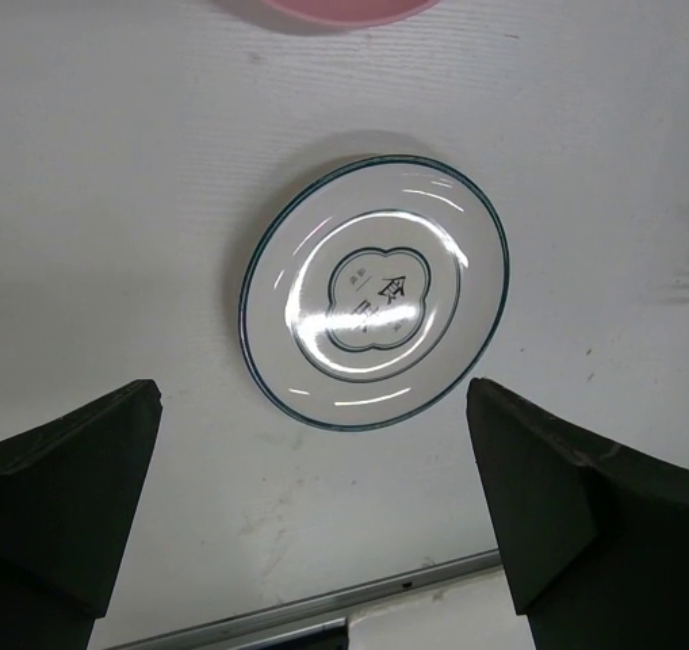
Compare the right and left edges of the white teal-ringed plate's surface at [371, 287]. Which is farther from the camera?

The right edge.

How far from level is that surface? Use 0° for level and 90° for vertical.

1 degree.

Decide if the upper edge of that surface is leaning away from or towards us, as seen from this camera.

Towards us.

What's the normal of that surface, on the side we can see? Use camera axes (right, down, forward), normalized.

[0.36, 0.39, -0.84]

